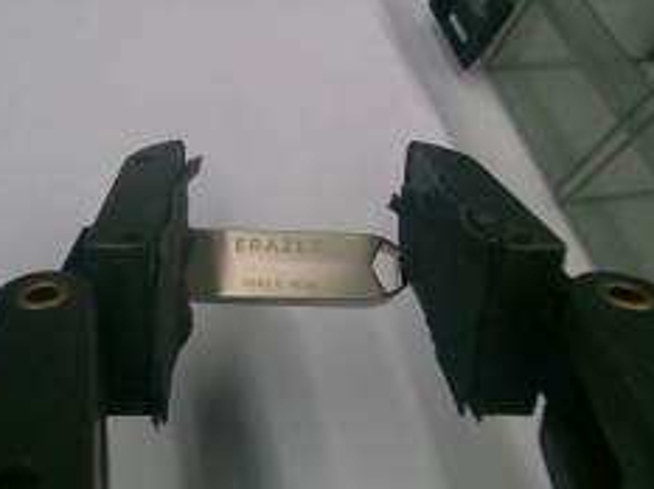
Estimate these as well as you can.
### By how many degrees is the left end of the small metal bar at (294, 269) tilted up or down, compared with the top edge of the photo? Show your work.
Ends: left (189, 264); right (402, 273)
Result: up by 3°

